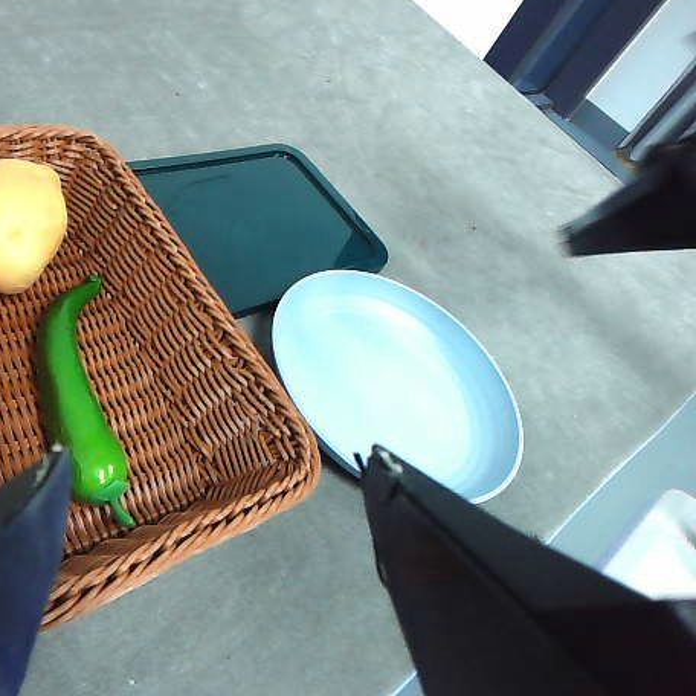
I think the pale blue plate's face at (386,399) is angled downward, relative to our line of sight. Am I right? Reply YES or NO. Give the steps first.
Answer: Normal (right, down, forward): (0.50, -0.59, -0.64)
Result: NO
